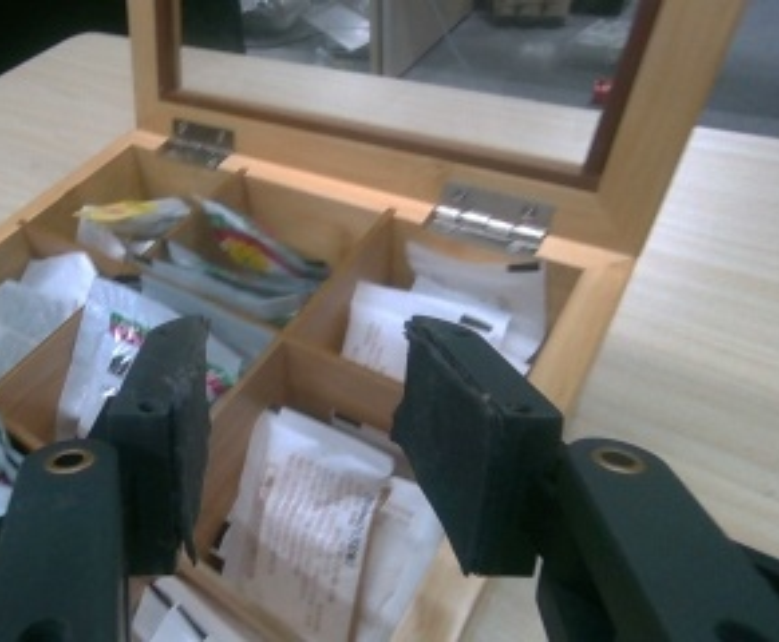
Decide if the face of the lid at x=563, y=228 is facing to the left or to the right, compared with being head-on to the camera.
left
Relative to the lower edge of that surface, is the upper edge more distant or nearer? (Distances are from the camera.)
nearer
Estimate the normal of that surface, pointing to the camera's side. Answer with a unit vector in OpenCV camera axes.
(-0.43, 0.39, -0.82)
